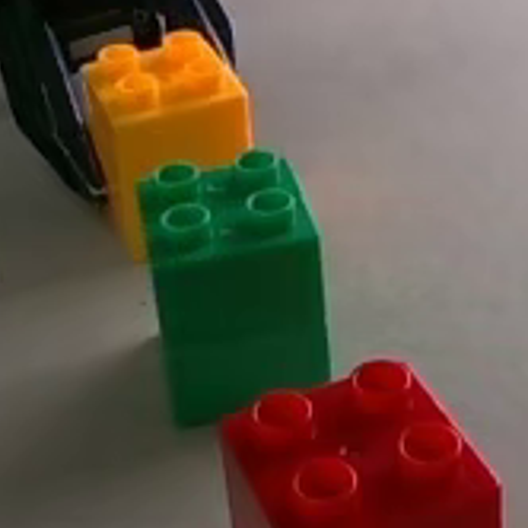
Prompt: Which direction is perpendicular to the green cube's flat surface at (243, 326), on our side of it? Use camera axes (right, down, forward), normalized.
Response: (0.17, 0.49, -0.86)

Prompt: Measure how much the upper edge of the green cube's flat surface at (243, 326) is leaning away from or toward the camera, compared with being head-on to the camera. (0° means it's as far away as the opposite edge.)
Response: Toward the camera by 32 deg

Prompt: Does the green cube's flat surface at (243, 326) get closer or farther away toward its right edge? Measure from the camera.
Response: Farther away

